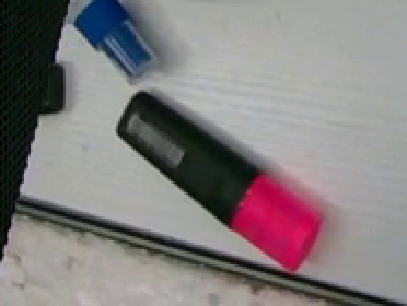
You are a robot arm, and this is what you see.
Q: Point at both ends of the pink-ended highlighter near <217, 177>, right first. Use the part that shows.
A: <311, 250> and <126, 107>
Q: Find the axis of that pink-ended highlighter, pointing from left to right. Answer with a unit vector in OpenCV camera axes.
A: [0.75, 0.55, -0.37]
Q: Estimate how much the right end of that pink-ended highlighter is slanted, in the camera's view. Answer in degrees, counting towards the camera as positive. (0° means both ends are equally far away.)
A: 20
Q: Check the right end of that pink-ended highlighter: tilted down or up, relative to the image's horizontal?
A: Down.
